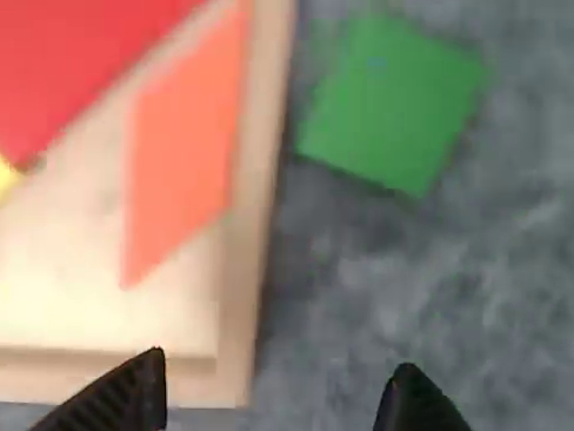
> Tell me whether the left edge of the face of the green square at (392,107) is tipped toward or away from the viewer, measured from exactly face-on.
toward
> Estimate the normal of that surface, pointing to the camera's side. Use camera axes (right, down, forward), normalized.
(0.14, 0.14, -0.98)
